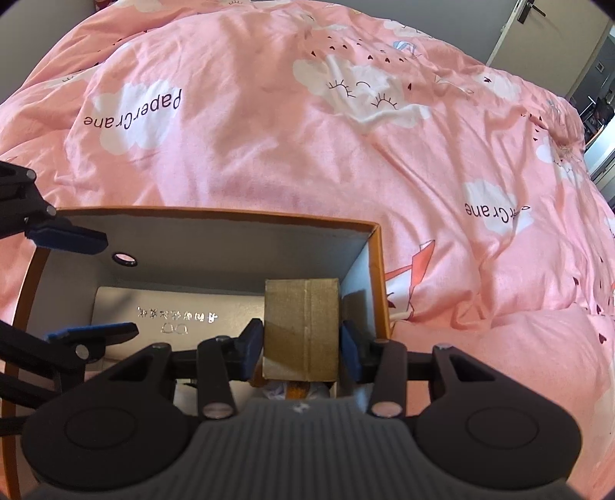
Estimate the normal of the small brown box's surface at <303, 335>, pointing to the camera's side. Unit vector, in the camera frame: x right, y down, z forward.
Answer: x=-0.10, y=-0.26, z=-0.96
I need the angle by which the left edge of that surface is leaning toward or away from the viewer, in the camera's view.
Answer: 7 degrees away
